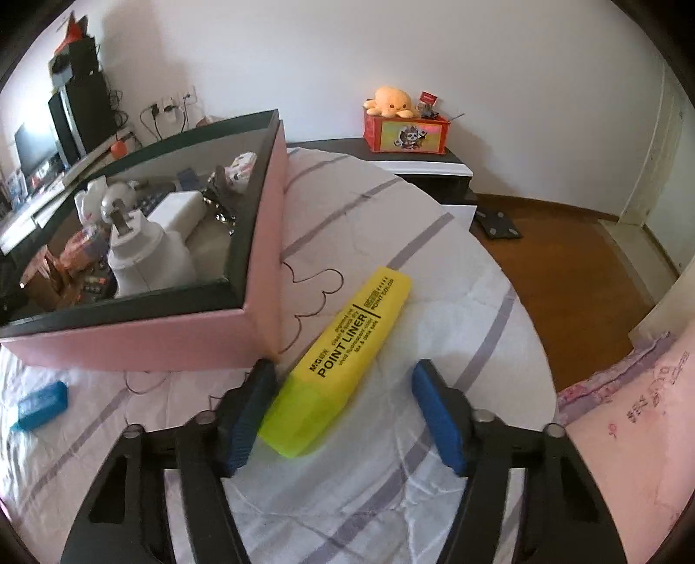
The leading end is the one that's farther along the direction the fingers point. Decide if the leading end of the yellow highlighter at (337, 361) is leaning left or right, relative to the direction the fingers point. Right.
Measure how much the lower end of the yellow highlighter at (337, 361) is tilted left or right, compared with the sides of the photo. Left by 34 degrees.
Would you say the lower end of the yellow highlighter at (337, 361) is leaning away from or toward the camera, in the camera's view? Toward the camera.
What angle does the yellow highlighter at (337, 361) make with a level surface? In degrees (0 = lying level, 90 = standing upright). 1 degree.
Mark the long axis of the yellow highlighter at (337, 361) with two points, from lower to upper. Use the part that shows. (274, 449) and (397, 269)
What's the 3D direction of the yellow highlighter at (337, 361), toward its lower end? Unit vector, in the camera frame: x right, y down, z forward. (-0.51, 0.65, -0.57)
